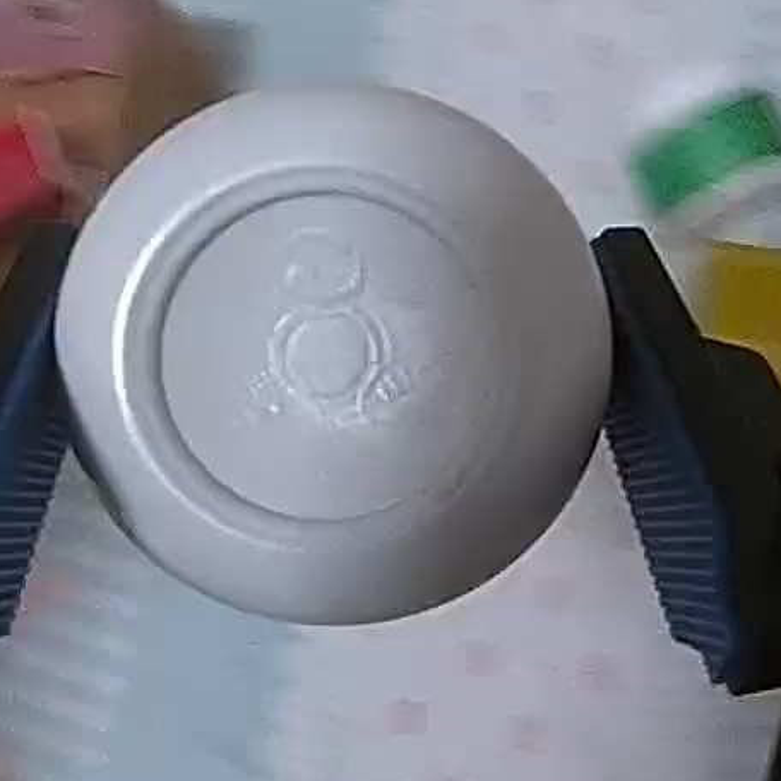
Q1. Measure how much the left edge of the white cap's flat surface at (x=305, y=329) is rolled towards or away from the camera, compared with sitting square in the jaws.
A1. 6° away from the camera

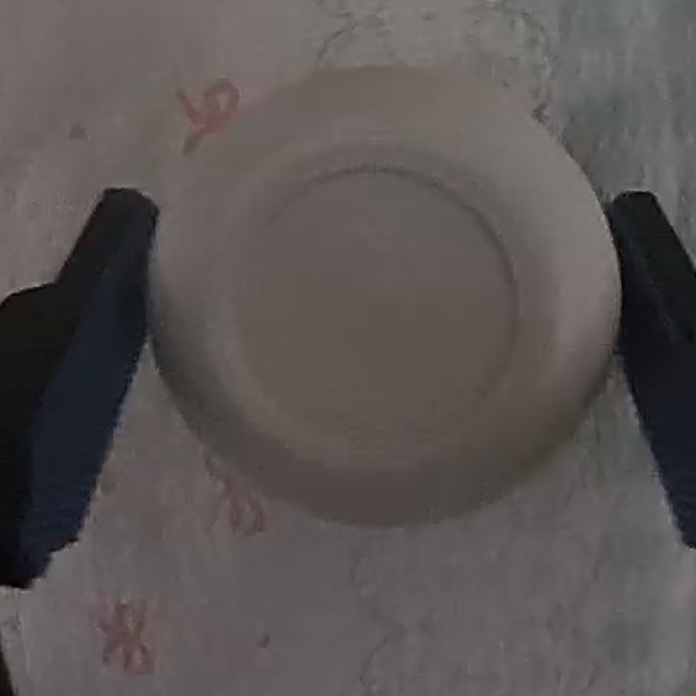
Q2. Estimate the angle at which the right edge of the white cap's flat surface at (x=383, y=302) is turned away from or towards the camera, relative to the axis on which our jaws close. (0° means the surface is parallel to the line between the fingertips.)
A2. 4° towards the camera

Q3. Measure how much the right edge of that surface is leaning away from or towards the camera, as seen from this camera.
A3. 3° towards the camera

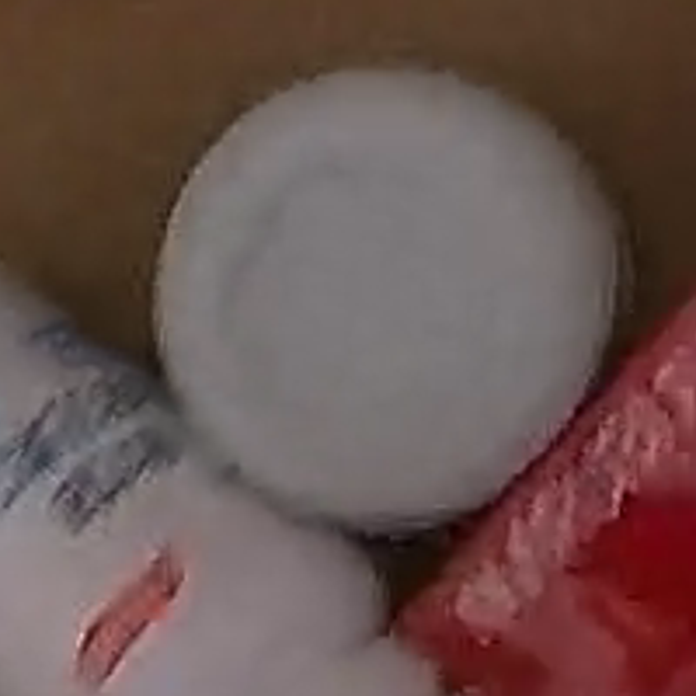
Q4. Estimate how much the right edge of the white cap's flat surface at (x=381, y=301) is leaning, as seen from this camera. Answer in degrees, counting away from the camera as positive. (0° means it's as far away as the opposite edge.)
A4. -12

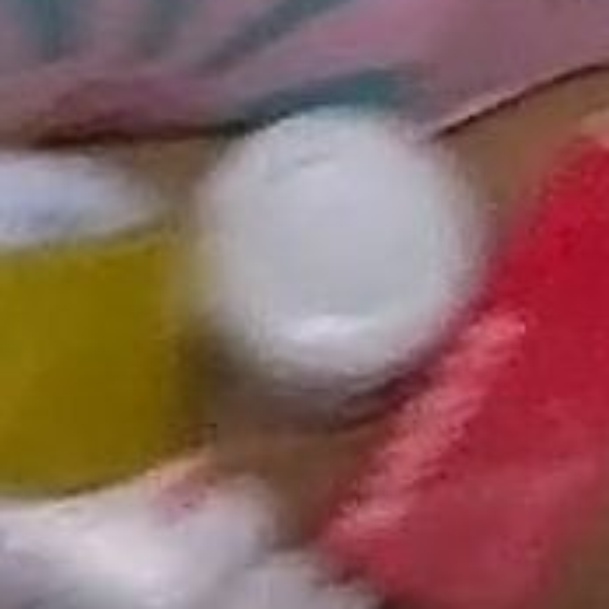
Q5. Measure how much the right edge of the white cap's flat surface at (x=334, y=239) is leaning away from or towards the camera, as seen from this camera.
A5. 1° away from the camera

